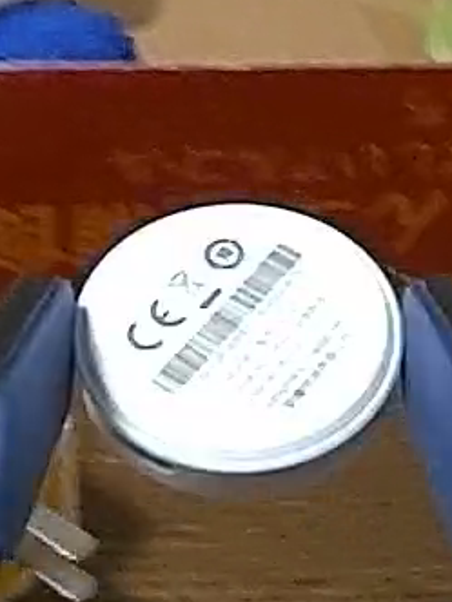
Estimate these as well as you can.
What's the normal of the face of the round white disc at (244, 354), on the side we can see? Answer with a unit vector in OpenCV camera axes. x=-0.03, y=-0.56, z=-0.83
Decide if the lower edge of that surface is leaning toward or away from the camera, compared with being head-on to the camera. toward
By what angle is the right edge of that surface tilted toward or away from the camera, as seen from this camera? toward by 1°
